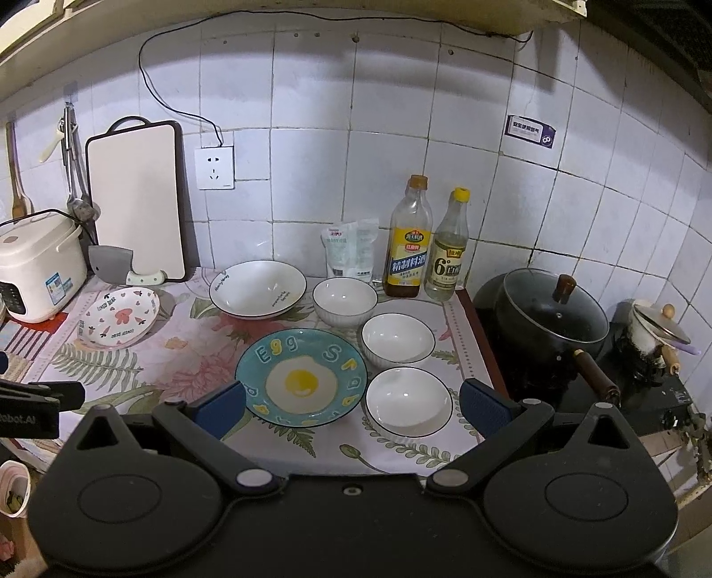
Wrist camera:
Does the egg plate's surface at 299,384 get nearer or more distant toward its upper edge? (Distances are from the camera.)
More distant.
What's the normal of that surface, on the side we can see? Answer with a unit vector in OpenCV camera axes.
[0.11, -0.81, -0.57]
